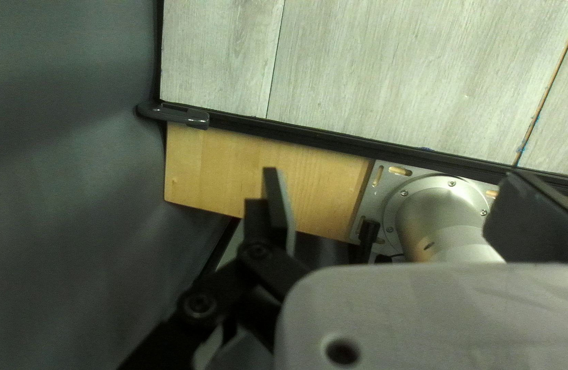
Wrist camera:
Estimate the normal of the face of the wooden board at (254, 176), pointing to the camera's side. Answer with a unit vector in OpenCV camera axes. x=-0.15, y=0.36, z=-0.92
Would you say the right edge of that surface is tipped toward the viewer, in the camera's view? Yes
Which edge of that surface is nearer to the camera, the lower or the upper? Upper
